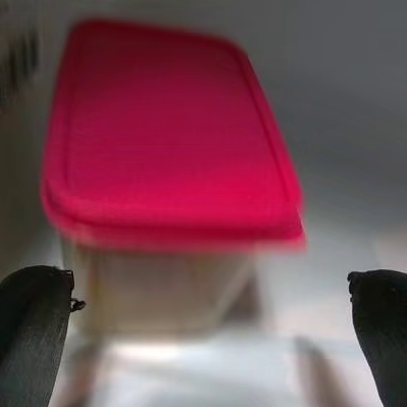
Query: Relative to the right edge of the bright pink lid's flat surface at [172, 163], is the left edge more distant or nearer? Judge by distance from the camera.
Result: Nearer.
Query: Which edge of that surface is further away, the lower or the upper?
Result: Upper.
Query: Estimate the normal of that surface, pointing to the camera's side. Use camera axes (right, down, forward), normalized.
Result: [0.26, -0.68, -0.69]
